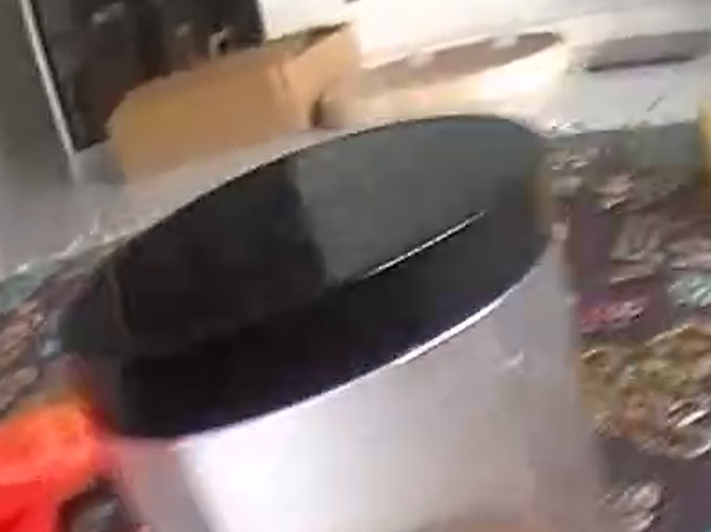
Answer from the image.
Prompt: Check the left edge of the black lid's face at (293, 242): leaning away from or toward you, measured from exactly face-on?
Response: Away from me

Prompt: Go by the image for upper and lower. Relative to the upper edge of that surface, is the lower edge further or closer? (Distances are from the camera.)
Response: Closer

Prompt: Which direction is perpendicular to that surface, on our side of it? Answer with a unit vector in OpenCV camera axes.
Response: x=-0.31, y=-0.86, z=-0.39

